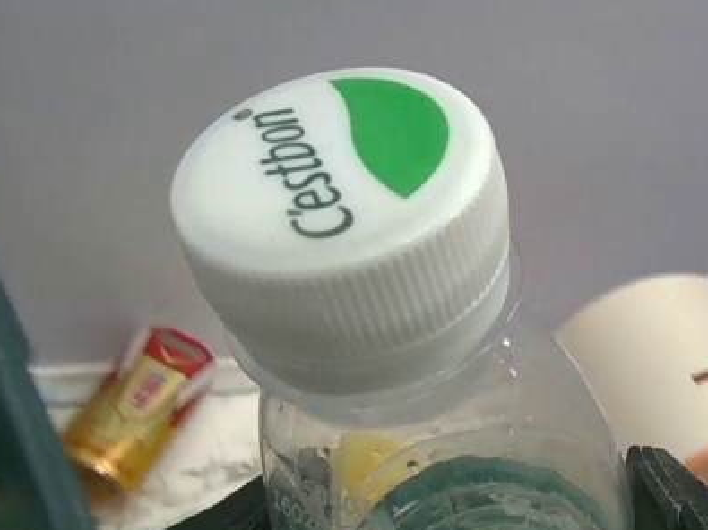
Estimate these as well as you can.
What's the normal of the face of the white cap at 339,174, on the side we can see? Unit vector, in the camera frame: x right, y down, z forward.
x=-0.23, y=-0.65, z=-0.72

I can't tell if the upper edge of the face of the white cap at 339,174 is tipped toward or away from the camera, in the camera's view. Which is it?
away

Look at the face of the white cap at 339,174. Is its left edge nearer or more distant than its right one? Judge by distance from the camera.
more distant

